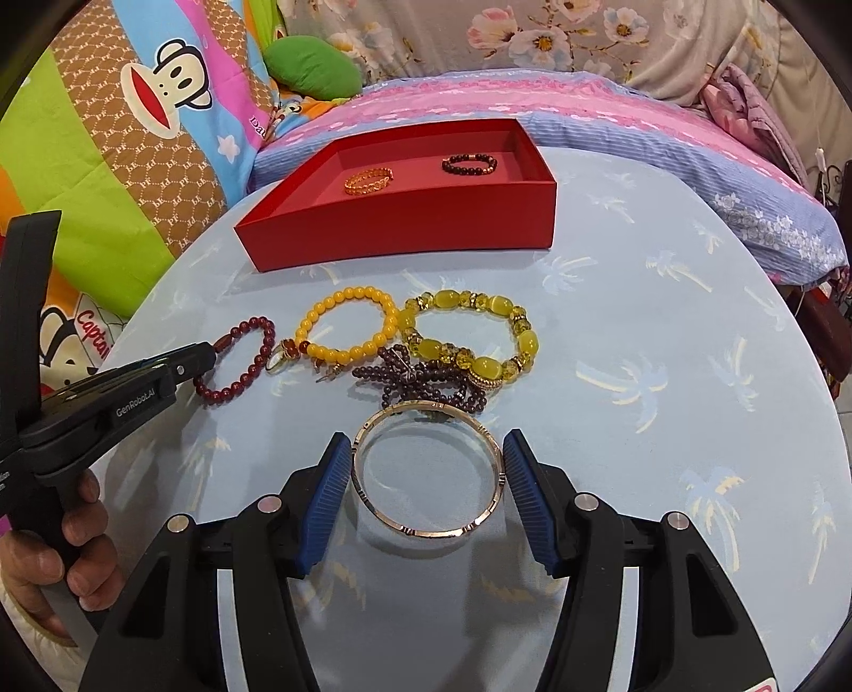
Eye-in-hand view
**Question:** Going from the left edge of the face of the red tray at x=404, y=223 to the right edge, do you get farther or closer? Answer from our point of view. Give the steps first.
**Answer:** Normal (right, down, forward): x=-0.11, y=0.79, z=-0.60
Result: closer

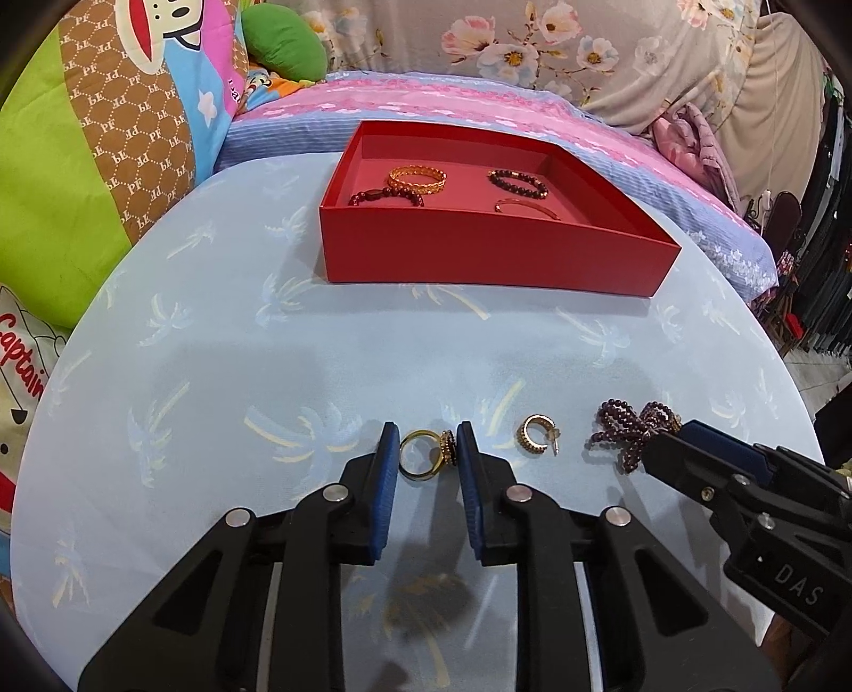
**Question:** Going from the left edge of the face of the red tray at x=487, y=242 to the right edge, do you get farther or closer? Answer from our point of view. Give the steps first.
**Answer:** Normal (right, down, forward): x=0.09, y=0.79, z=-0.61
Result: farther

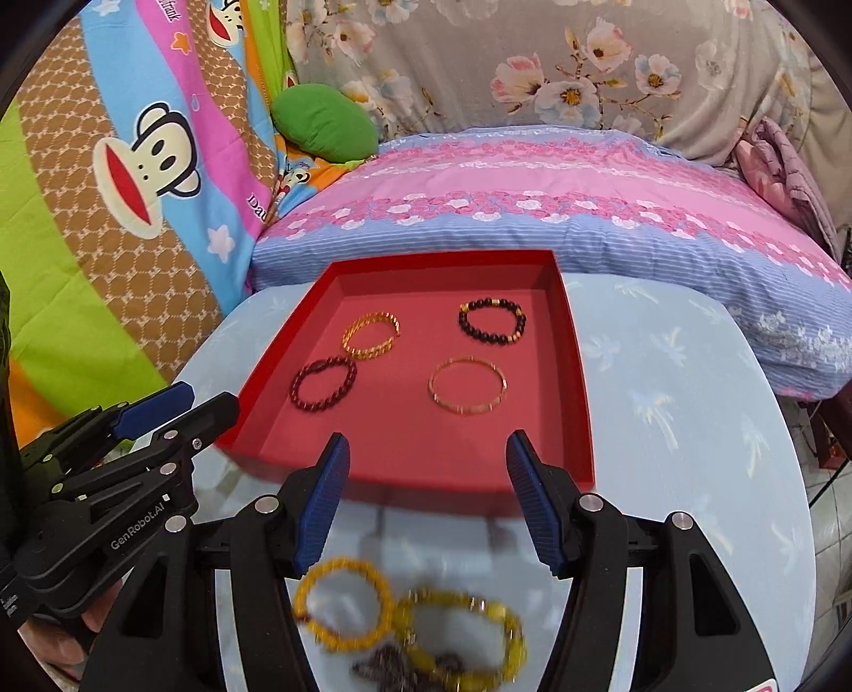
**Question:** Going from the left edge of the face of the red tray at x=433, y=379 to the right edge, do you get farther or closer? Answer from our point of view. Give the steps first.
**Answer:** Normal (right, down, forward): x=-0.18, y=-0.72, z=-0.67
Result: closer

